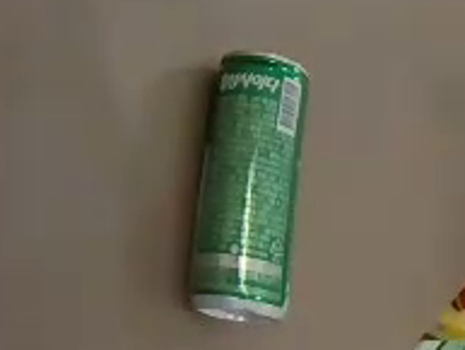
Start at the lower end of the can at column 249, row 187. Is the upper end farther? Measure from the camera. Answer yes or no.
yes
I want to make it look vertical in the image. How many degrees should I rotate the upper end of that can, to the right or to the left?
turn it 5 deg left
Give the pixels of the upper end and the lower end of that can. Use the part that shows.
column 265, row 53 and column 241, row 321
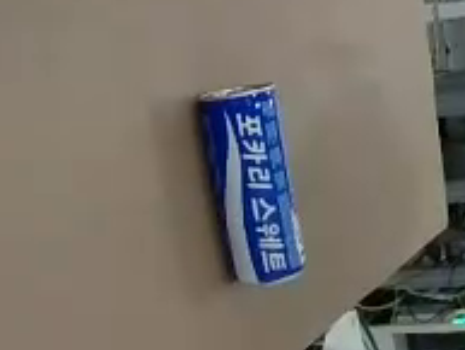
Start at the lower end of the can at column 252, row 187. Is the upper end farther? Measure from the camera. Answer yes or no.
no
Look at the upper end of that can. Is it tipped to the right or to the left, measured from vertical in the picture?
left
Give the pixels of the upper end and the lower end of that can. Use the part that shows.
column 237, row 89 and column 268, row 285
